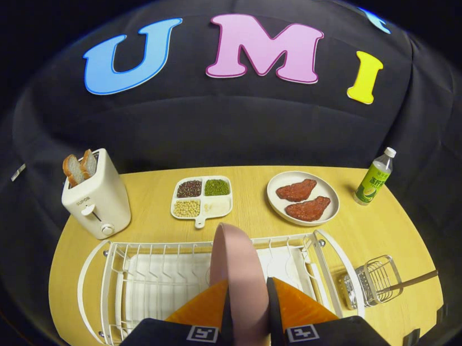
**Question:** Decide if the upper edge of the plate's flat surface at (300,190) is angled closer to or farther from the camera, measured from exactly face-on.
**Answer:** farther from the camera

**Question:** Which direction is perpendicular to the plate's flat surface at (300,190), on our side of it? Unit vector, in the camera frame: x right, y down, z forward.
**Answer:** x=-0.03, y=-0.77, z=-0.64

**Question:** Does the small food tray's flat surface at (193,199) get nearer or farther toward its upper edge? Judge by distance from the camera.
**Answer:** farther

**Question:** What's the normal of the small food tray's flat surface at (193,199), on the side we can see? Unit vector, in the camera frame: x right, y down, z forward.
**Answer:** x=0.00, y=-0.77, z=-0.63

